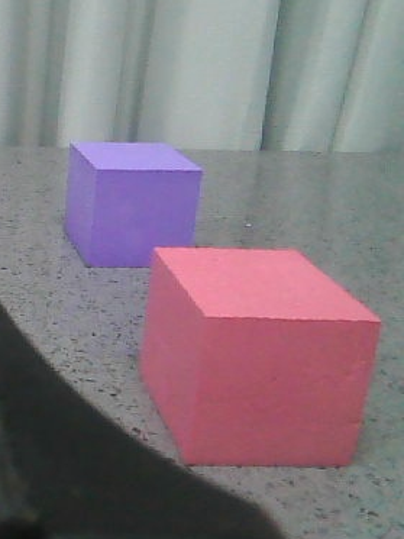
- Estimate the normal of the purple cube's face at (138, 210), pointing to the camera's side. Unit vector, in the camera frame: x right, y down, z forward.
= x=0.37, y=0.41, z=-0.83
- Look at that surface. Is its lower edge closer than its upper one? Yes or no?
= No
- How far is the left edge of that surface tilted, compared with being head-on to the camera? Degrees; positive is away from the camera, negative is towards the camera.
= -19
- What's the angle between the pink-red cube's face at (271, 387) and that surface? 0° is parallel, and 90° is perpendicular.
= 5°
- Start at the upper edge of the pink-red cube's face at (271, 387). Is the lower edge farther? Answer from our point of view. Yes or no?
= Yes
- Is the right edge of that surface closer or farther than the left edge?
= Farther
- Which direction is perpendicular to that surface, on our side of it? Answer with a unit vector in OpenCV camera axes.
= x=0.28, y=0.42, z=-0.86
